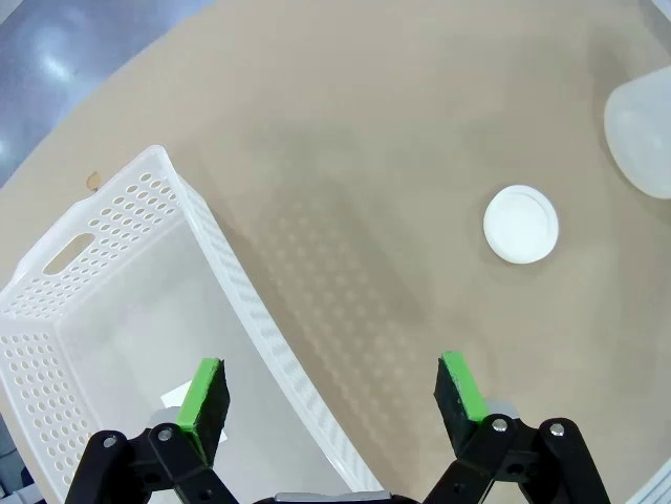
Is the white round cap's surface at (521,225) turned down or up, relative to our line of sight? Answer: up
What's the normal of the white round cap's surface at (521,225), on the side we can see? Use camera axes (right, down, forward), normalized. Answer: [-0.06, -0.14, -0.99]
